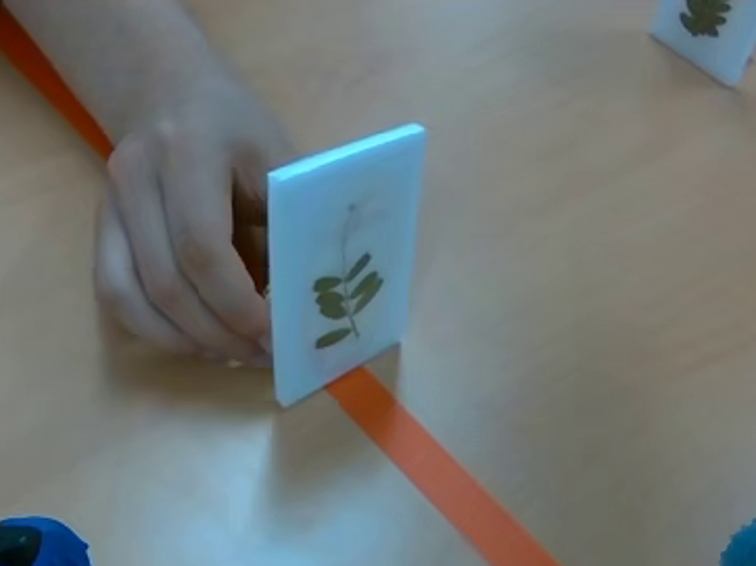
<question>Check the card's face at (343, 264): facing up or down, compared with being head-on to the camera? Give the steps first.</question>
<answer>Normal (right, down, forward): x=0.63, y=0.50, z=-0.59
Result: Down</answer>
